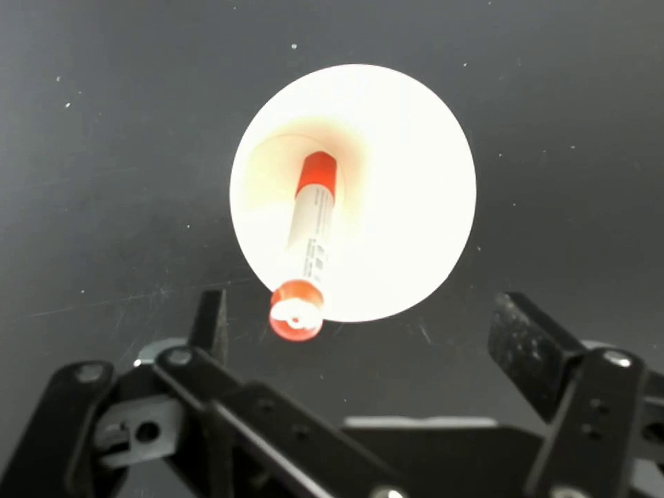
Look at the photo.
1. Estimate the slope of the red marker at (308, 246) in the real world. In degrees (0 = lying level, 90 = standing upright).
55°
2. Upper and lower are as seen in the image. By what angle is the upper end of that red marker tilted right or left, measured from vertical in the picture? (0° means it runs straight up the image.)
right by 7°
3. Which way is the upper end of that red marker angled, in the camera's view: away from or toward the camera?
away from the camera
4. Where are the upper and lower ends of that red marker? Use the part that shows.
(320, 151) and (296, 341)
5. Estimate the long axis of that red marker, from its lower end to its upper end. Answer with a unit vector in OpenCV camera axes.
[0.04, -0.62, 0.79]
